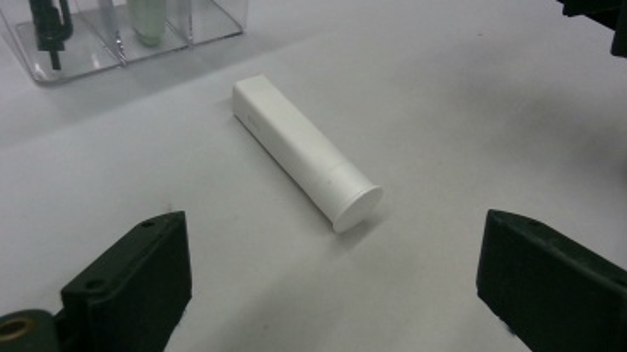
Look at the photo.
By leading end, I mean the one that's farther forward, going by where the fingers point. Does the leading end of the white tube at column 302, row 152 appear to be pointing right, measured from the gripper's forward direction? nope
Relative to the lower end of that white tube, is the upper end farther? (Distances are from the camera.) yep
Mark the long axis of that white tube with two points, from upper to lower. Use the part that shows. column 237, row 83 and column 365, row 217
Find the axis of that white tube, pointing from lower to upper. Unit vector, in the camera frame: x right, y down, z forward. x=-0.60, y=-0.65, z=0.47
